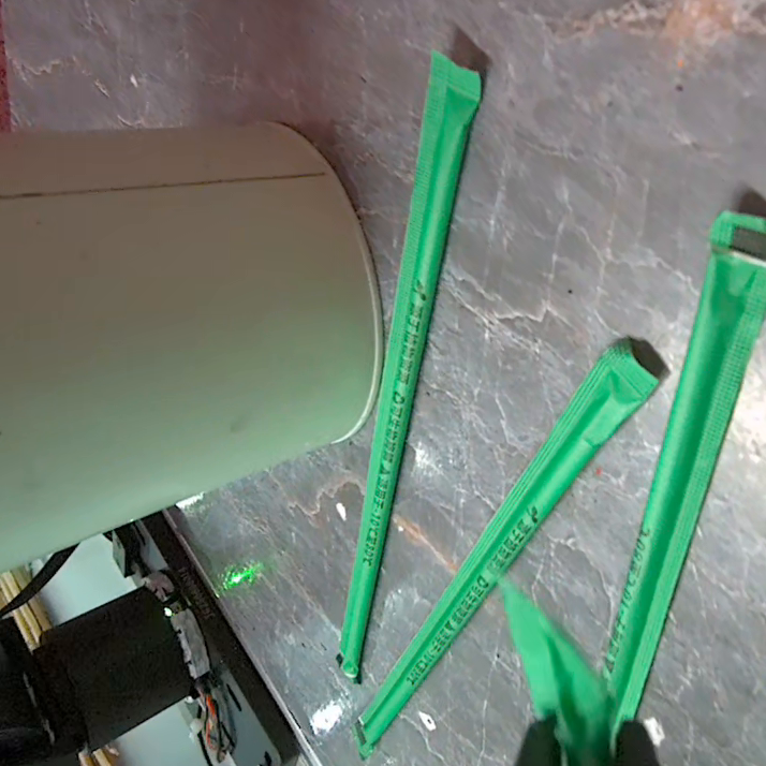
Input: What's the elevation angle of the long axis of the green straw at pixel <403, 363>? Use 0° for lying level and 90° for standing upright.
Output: 0 deg
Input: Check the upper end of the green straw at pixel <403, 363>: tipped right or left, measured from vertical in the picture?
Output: right
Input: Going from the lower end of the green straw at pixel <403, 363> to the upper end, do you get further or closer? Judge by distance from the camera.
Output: closer
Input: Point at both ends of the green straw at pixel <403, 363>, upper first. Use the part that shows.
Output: <457, 59> and <347, 680>
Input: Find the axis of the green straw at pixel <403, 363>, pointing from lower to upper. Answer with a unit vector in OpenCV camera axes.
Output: (0.13, -0.78, -0.61)
